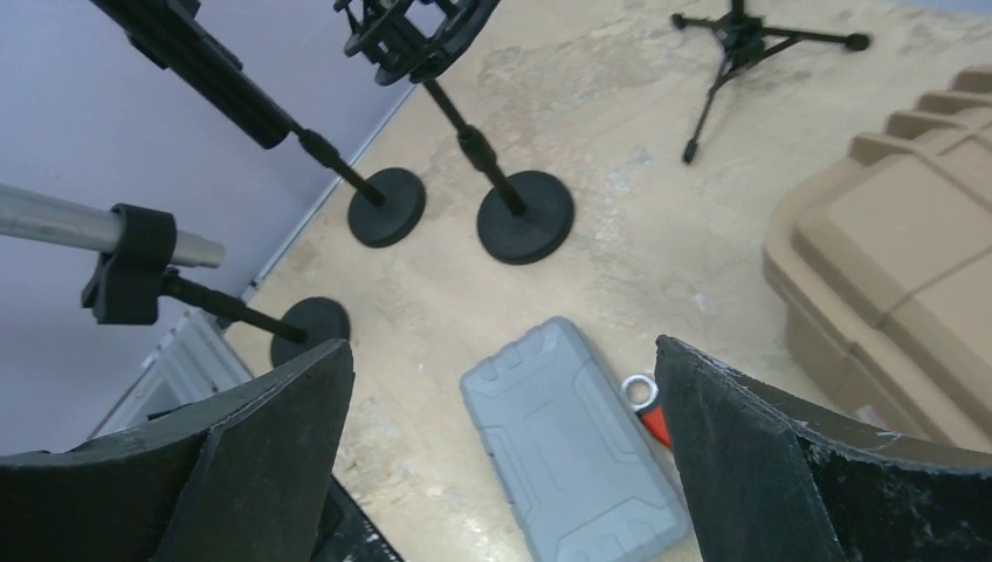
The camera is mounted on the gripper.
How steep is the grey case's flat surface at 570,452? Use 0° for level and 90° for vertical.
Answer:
1 degree
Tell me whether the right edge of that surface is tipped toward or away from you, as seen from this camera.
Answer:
toward me
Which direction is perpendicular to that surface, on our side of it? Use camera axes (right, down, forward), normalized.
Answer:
[-0.39, -0.40, -0.83]
